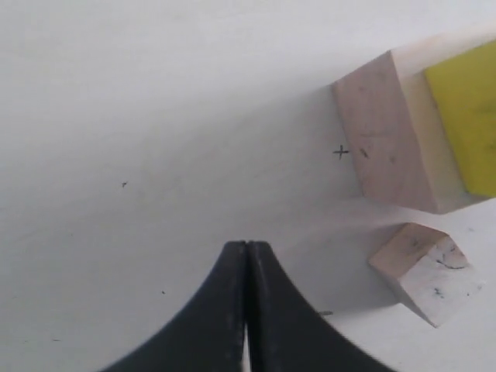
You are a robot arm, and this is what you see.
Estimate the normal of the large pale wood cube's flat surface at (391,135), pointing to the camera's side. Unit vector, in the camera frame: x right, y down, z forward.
x=-0.95, y=0.32, z=-0.09

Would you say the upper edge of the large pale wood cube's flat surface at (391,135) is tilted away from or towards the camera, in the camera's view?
towards the camera

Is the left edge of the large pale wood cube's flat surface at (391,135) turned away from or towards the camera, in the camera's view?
away from the camera

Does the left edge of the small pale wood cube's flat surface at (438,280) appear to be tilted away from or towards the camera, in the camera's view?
towards the camera

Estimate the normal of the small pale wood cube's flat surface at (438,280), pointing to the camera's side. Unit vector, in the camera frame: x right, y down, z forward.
x=0.12, y=0.07, z=-0.99

